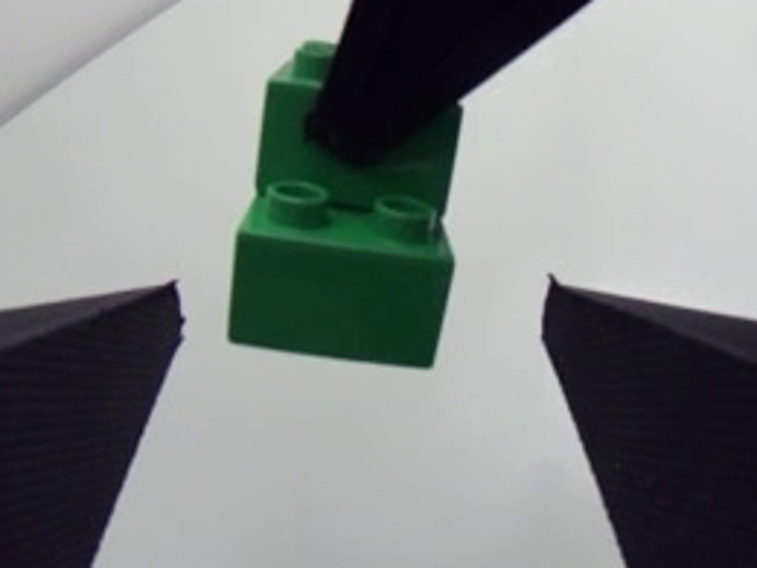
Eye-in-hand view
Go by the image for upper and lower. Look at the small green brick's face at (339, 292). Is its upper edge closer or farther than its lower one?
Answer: Closer
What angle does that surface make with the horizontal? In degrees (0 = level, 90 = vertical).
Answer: 64°
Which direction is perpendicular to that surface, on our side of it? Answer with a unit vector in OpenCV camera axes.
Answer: (-0.02, 0.44, -0.90)
